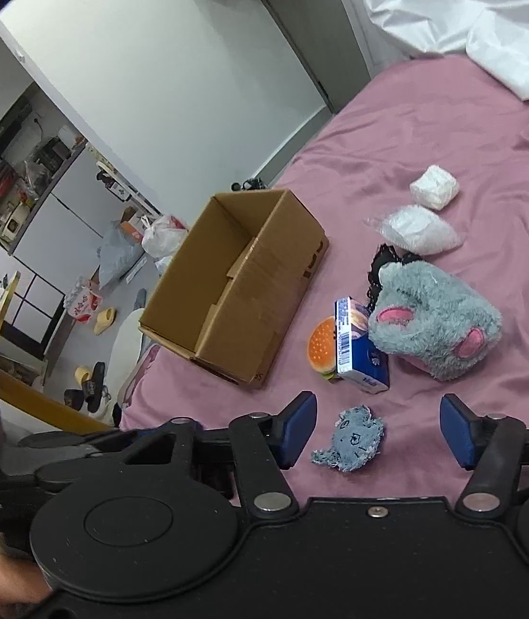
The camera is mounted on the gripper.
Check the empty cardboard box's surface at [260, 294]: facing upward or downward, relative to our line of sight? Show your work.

Normal (right, down, forward): x=0.61, y=0.14, z=-0.78
Result: downward

